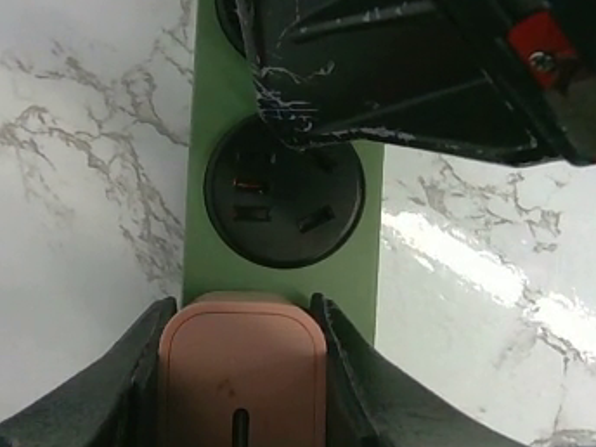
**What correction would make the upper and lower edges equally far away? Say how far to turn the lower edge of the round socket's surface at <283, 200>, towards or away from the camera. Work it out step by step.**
Normal (right, down, forward): (0.11, -0.07, -0.99)
Result: Turn it away from the camera by 6°

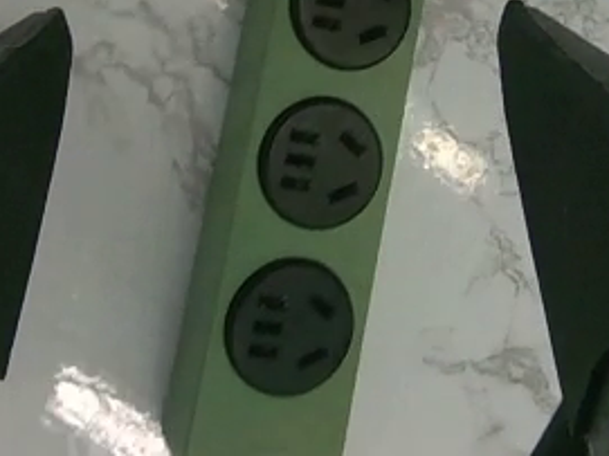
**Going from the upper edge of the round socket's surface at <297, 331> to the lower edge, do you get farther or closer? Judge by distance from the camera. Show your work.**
Normal (right, down, forward): (0.32, 0.23, -0.92)
Result: Farther

